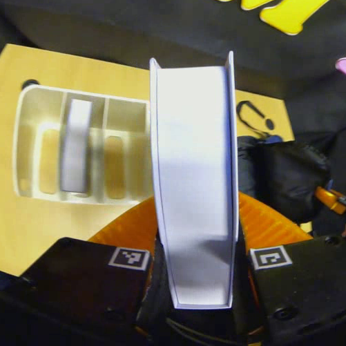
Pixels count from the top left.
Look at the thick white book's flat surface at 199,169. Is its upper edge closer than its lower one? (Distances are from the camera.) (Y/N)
Y
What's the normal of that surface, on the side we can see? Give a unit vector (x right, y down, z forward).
(-0.12, 0.18, -0.98)
